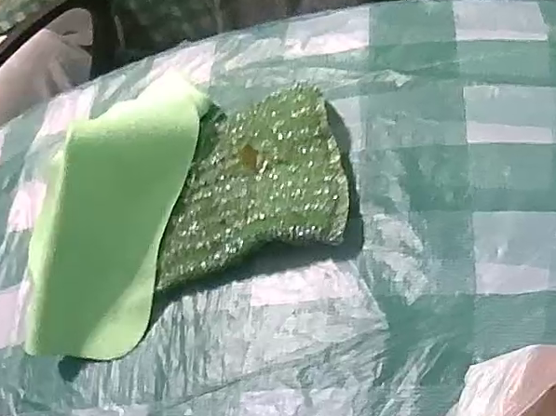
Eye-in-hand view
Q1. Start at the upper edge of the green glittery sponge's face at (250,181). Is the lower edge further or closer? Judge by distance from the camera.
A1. closer

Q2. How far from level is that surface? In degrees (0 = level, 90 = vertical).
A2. 3°

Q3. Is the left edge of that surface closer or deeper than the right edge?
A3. deeper

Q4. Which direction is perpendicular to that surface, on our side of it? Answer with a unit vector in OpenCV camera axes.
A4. [-0.34, -0.52, -0.78]

